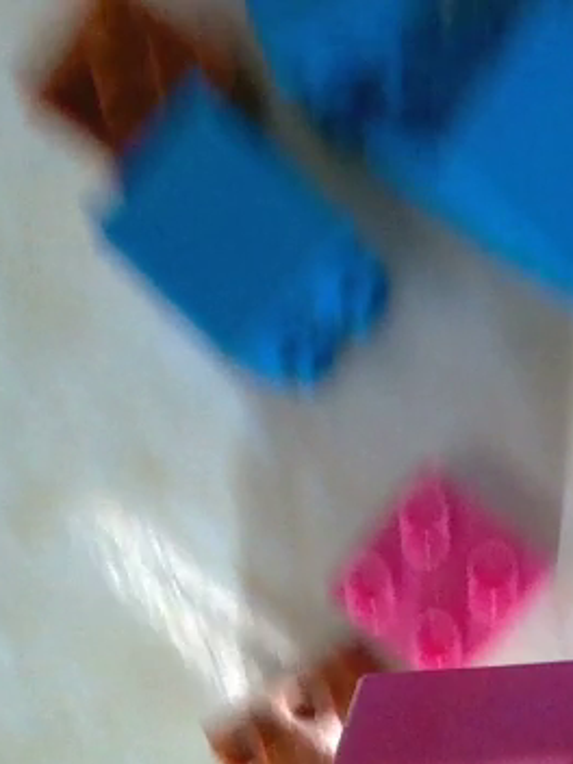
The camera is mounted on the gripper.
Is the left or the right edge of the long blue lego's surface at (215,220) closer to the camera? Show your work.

Normal (right, down, forward): (-0.34, -0.12, -0.93)
Result: Right

